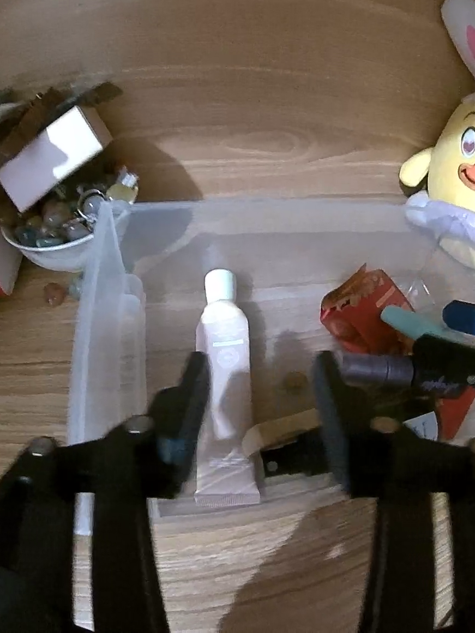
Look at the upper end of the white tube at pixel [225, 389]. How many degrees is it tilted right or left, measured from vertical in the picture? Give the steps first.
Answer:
Ends: upper [226, 269]; lower [227, 507]
Result: 0 degrees
